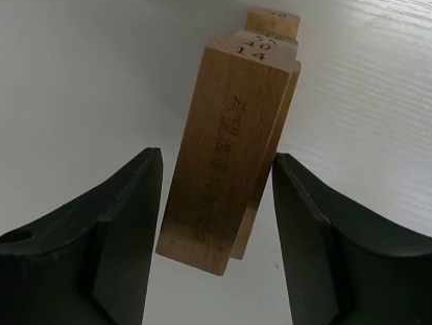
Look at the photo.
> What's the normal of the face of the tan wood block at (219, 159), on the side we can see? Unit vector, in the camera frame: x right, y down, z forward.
[-0.18, 0.44, -0.88]
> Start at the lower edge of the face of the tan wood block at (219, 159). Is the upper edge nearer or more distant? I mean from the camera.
Nearer.
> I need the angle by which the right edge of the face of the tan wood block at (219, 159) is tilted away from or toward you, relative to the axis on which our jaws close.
Toward me by 10 degrees.
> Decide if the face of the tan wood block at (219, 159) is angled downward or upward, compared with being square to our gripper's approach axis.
Upward.
